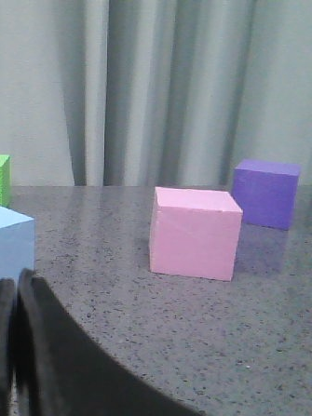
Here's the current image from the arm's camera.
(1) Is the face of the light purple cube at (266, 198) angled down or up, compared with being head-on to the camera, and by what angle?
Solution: down by 14 deg
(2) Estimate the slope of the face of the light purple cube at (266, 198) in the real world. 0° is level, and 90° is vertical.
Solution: 90 deg
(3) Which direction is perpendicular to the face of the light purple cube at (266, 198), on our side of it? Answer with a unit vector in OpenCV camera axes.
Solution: (-0.30, 0.25, -0.92)
